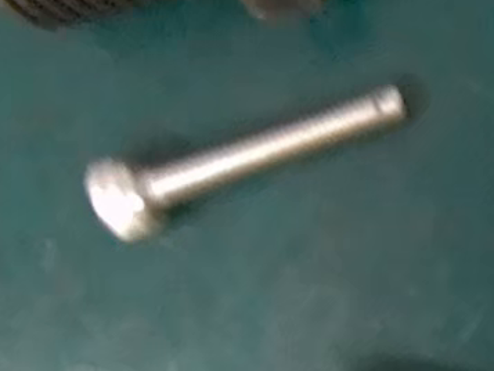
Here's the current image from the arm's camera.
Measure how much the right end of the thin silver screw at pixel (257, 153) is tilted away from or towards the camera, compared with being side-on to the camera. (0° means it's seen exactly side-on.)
10° towards the camera.
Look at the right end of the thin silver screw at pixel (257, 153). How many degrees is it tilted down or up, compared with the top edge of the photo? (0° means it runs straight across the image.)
20° up.
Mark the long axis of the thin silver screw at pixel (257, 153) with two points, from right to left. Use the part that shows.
(405, 99) and (95, 212)
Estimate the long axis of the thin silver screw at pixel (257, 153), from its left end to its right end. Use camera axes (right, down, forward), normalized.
(0.90, -0.38, -0.19)
